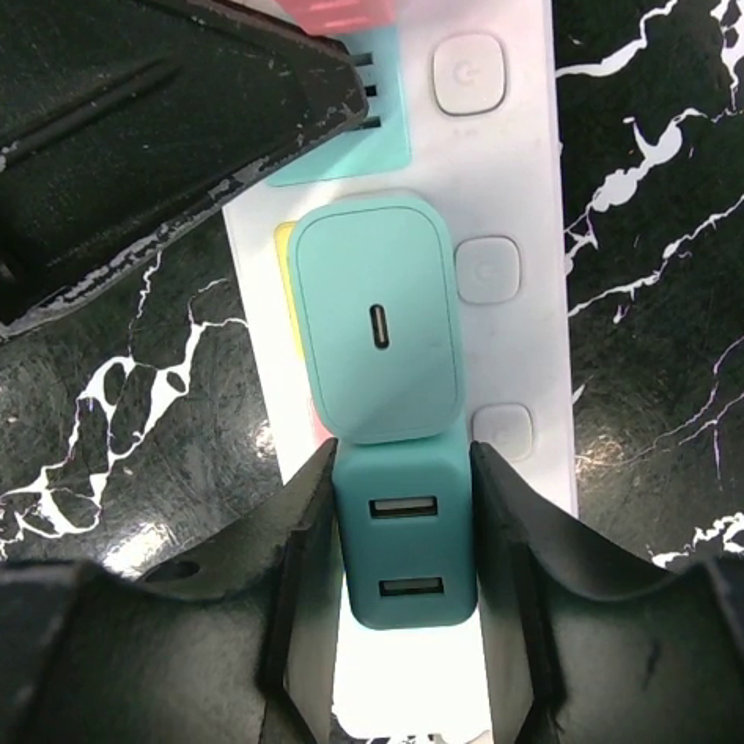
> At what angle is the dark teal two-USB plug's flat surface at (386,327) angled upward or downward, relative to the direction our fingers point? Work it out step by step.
Normal (right, down, forward): (-0.12, 0.25, -0.96)
Fingers: (0.04, -0.76, 0.65)
Result: 35 degrees up
